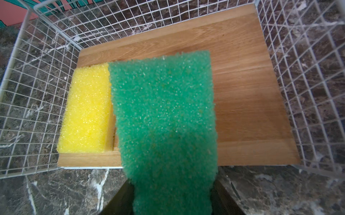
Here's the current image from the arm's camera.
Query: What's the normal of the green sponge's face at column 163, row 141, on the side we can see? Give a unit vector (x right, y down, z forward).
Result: x=-0.01, y=-0.03, z=-1.00
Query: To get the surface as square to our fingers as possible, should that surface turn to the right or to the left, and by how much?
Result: turn it 2° right
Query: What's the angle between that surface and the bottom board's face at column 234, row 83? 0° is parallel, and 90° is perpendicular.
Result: 20°
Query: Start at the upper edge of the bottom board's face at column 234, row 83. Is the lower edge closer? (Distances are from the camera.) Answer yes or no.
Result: yes
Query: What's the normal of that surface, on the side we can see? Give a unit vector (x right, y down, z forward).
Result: x=-0.23, y=-0.29, z=-0.93
